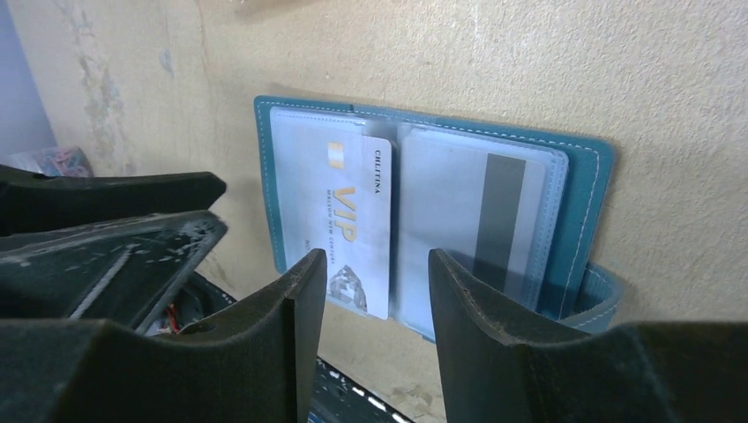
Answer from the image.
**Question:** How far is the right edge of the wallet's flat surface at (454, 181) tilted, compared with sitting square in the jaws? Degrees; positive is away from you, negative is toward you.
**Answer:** -34

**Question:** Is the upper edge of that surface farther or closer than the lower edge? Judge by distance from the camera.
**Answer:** closer

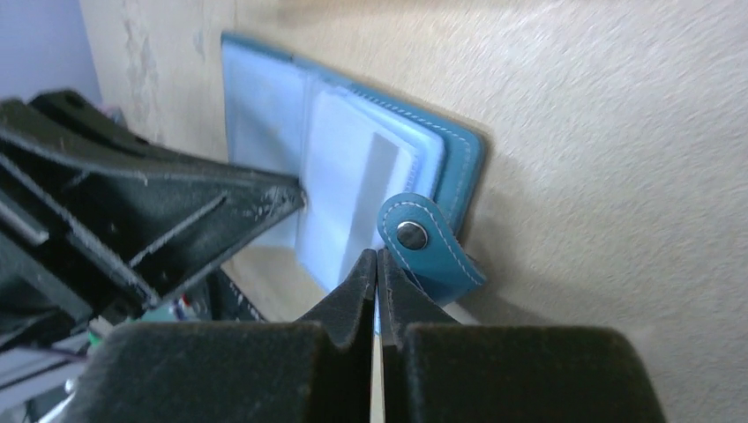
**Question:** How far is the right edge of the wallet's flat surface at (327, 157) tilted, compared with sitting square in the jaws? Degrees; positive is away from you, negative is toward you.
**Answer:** -46

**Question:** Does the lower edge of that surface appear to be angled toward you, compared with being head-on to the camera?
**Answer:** no

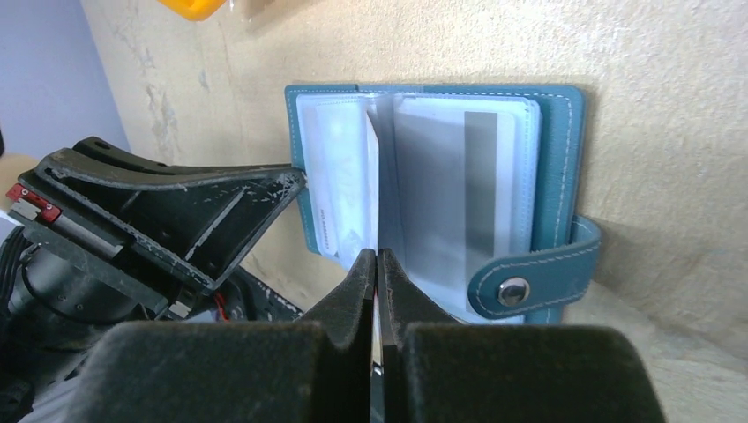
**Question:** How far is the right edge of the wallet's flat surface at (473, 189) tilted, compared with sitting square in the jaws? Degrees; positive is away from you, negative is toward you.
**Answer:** -46

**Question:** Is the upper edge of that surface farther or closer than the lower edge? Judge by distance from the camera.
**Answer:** closer

